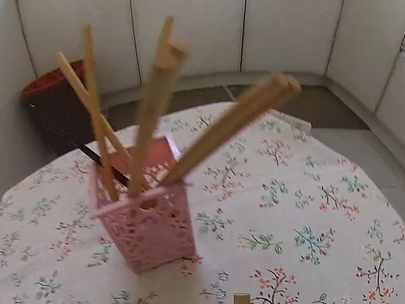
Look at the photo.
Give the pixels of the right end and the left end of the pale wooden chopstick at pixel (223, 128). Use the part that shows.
(287, 77) and (164, 186)
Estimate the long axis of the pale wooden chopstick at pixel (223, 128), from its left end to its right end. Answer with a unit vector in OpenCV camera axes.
(0.48, -0.47, -0.74)
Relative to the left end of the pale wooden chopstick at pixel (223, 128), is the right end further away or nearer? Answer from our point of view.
Nearer
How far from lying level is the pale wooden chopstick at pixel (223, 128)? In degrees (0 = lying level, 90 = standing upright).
52 degrees
